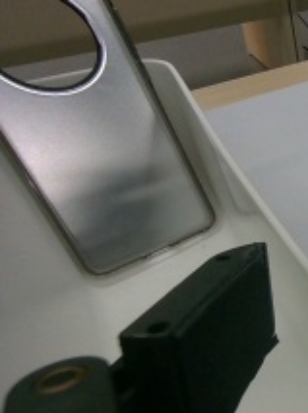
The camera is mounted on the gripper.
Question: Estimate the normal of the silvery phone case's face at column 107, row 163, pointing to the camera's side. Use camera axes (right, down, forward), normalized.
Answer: x=0.08, y=0.03, z=-1.00

